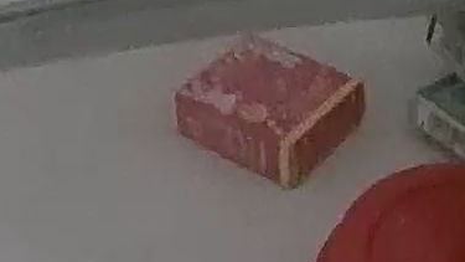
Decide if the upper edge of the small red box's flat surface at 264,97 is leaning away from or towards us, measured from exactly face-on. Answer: away
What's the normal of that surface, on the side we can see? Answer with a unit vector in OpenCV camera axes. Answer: (-0.05, -0.75, -0.66)
